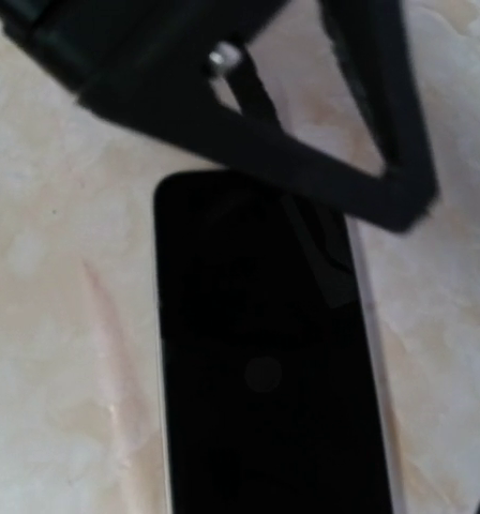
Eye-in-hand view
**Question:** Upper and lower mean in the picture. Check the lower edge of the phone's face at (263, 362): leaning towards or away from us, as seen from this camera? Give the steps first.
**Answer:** Normal (right, down, forward): x=0.06, y=-0.40, z=-0.91
Result: Towards us.

